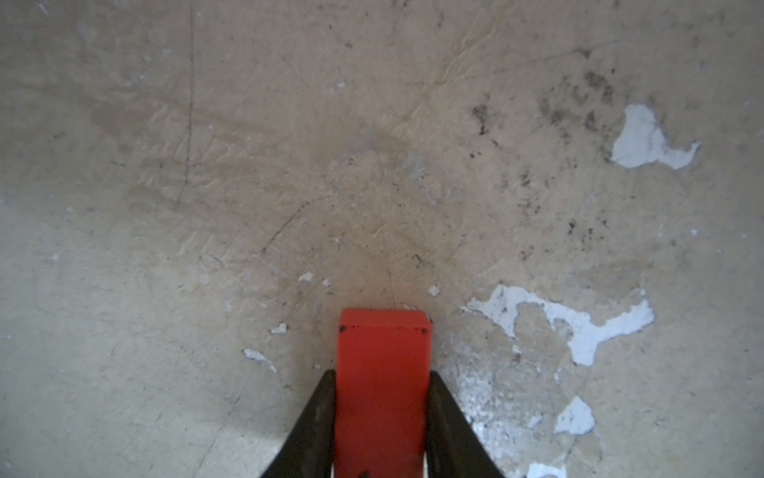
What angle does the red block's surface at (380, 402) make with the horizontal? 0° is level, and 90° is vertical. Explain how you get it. Normal (right, down, forward): [0.03, -0.01, -1.00]
Up: [0.03, 0.07, -1.00]
Result: 5°
